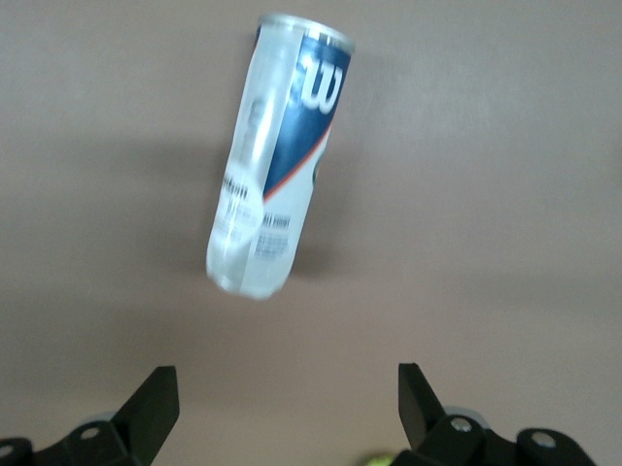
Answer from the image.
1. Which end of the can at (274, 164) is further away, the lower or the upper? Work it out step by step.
Ends: upper (311, 20); lower (240, 295)
Axis, lower to upper (right, down, forward): [0.28, -0.92, -0.28]
Result: The lower end.
